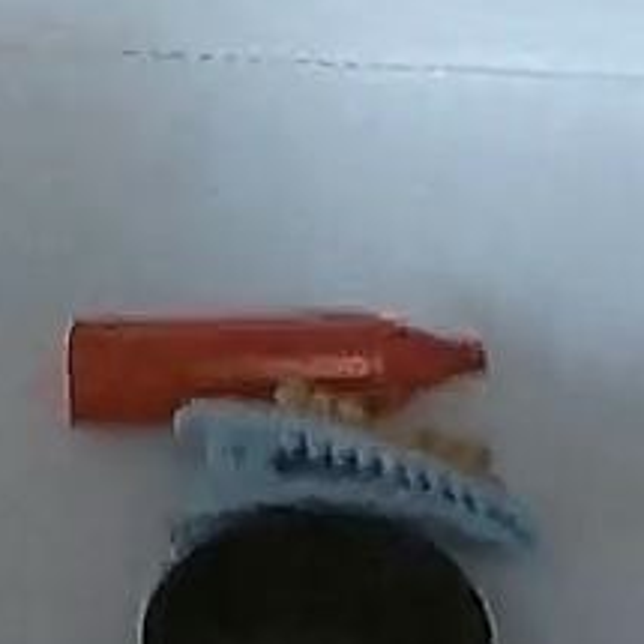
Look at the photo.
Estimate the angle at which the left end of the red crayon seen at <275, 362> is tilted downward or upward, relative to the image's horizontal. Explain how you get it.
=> Ends: left <66, 362>; right <484, 359>
Result: 0°.
